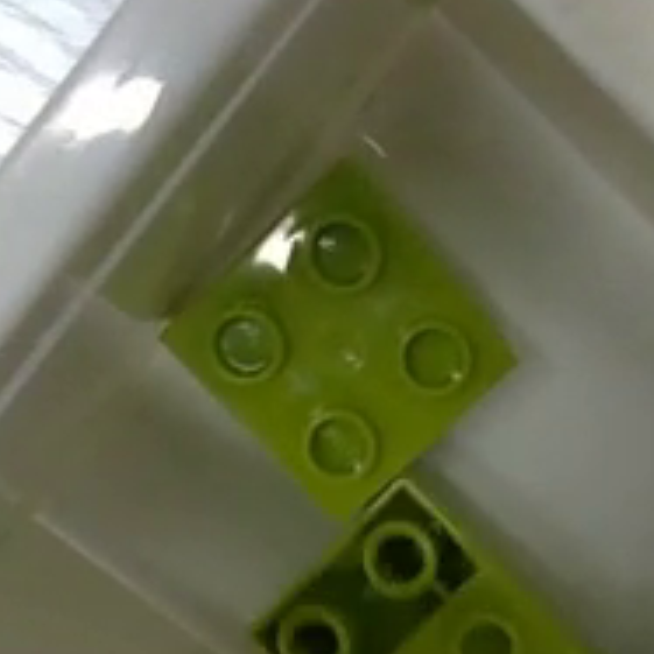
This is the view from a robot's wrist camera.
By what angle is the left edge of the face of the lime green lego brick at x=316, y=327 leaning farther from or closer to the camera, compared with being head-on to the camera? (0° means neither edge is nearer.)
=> farther from the camera by 2 deg
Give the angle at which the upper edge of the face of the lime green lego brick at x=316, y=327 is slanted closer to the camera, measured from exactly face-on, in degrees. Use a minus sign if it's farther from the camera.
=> 4
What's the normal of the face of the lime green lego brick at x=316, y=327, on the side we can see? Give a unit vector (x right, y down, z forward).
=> x=-0.03, y=0.07, z=-1.00
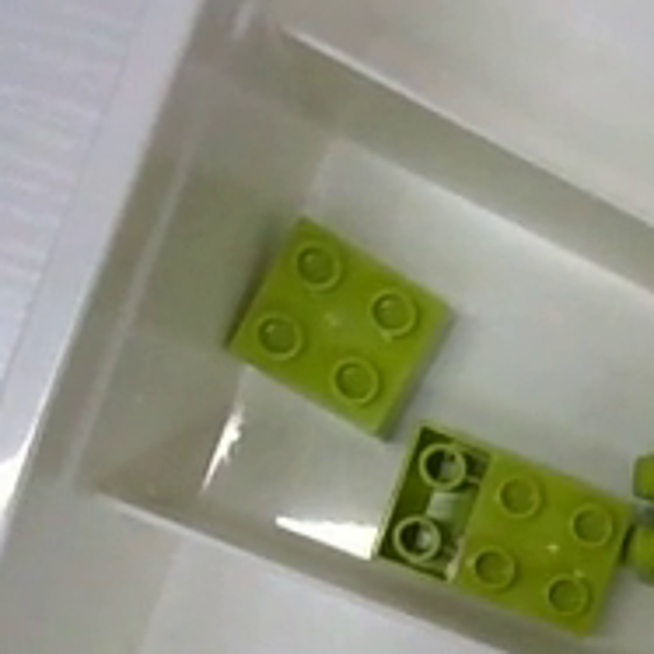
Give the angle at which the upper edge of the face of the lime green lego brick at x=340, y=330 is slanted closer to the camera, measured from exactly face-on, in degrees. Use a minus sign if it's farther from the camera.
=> -7
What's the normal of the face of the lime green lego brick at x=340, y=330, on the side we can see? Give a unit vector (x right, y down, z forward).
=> x=-0.10, y=-0.13, z=-0.99
